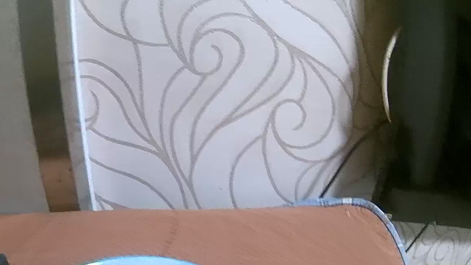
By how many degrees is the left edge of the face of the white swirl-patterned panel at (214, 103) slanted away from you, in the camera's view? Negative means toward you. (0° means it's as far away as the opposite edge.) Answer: -6
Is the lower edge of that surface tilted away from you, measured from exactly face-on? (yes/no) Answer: Yes.
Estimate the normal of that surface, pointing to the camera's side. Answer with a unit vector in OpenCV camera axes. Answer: x=0.16, y=0.26, z=-0.95
